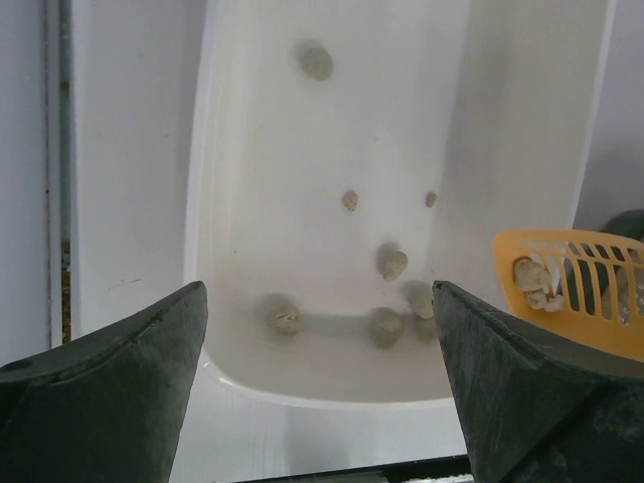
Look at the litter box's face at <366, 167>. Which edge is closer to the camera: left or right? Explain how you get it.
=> Normal (right, down, forward): [0.22, 0.14, -0.97]
Result: The left edge.
